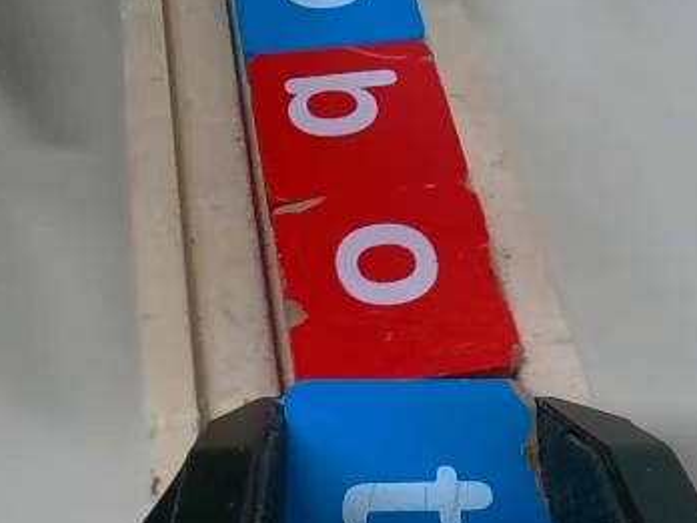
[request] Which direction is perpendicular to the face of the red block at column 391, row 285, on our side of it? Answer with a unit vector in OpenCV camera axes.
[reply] x=0.05, y=-0.48, z=-0.87
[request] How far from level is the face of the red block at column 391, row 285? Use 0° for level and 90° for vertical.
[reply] 4 degrees
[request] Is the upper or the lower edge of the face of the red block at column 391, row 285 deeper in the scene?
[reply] Upper
